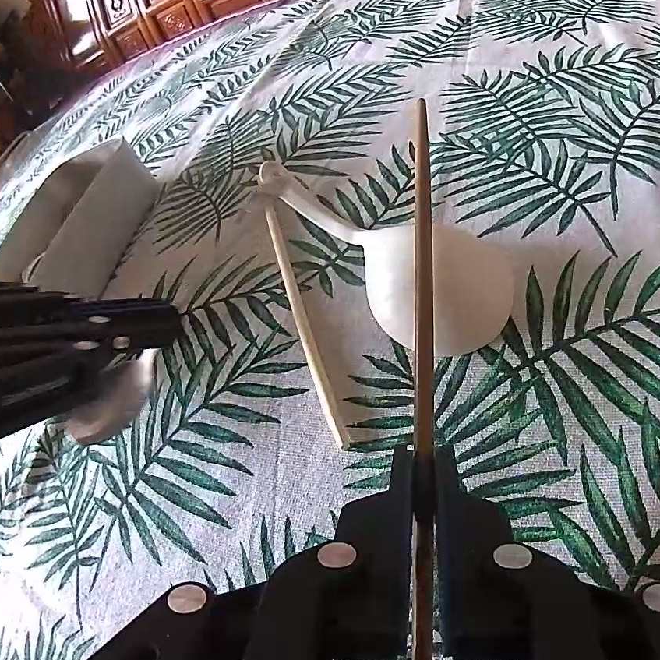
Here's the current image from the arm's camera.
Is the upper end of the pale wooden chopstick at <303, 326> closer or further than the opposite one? Further.
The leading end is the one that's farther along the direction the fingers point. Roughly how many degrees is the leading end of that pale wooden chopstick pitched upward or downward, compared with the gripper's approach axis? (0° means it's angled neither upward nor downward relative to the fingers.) Upward by 40°.
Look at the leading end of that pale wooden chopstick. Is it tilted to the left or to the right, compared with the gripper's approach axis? To the left.
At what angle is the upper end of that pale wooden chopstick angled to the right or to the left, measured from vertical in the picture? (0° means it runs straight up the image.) To the left by 17°.
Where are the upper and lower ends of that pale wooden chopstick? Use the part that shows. <267, 202> and <345, 449>
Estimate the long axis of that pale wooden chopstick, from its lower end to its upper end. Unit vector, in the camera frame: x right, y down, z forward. x=-0.27, y=-0.74, z=0.62
